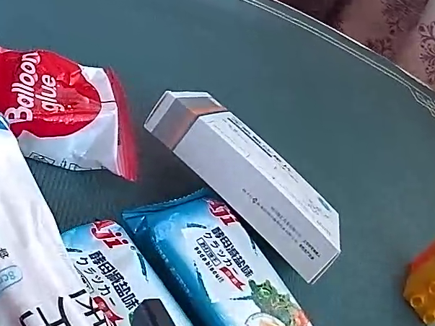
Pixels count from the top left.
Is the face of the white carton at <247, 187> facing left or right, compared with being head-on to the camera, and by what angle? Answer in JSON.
{"direction": "left", "degrees": 6}
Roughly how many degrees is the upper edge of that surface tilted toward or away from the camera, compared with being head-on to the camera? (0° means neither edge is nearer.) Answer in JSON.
{"direction": "toward", "degrees": 6}
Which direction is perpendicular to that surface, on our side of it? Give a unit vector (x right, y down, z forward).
x=-0.17, y=0.06, z=-0.98
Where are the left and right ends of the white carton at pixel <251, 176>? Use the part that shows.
<162, 95> and <334, 262>
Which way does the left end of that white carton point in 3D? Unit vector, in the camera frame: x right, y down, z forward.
x=-0.74, y=-0.67, z=0.07
